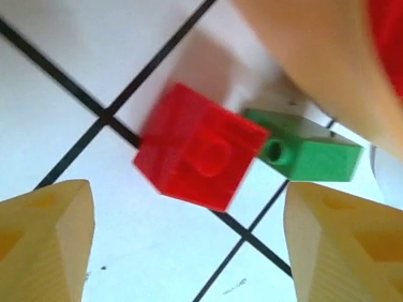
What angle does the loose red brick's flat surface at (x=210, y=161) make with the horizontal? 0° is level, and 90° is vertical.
1°
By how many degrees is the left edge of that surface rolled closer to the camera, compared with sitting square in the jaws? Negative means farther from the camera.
32
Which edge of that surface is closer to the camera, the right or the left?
the left edge
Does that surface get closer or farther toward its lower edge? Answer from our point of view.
farther
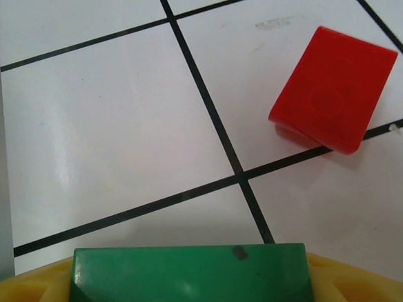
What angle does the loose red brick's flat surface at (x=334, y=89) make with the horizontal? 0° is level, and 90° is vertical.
3°
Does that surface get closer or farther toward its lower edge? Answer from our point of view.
closer
